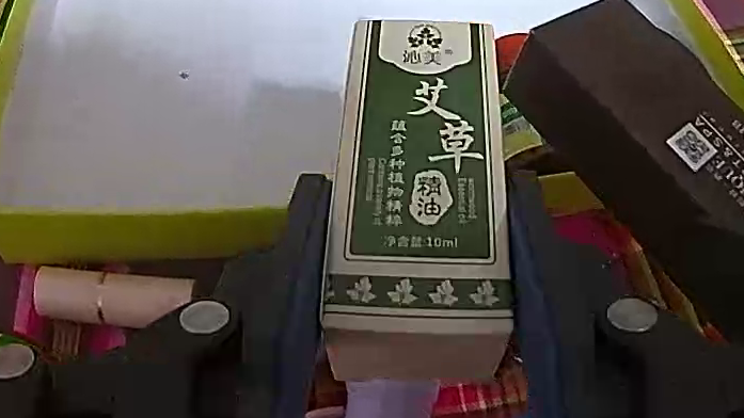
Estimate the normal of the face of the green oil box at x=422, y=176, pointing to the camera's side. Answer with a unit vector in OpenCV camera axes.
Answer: (-0.03, -0.49, -0.87)
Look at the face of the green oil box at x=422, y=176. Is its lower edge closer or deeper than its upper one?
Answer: Closer
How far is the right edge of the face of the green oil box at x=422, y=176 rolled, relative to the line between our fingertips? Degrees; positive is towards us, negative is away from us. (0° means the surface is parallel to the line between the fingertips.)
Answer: -1
